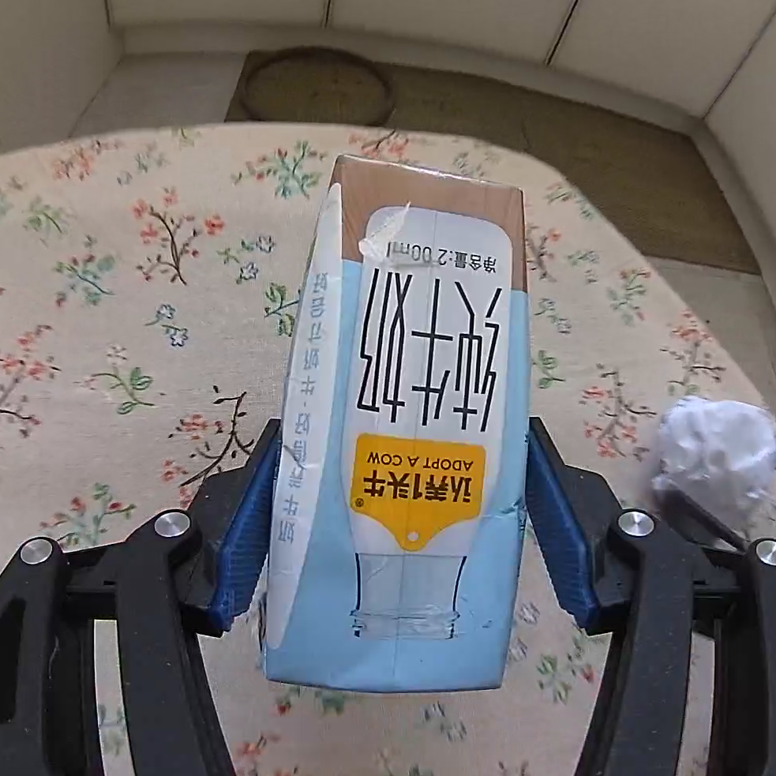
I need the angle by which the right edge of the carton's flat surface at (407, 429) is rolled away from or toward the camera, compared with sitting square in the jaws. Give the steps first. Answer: Normal (right, down, forward): x=0.15, y=-0.14, z=-0.98
Line between the fingertips: x=1.00, y=0.01, z=-0.03
Result: 10 degrees away.
